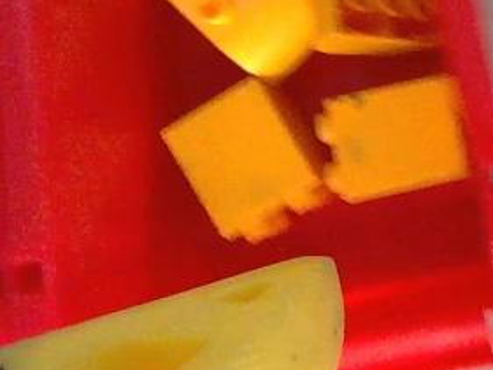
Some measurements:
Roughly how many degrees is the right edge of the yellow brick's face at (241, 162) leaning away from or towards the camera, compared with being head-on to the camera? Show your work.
Normal (right, down, forward): x=-0.34, y=0.07, z=-0.94
Result: Towards by 20 degrees
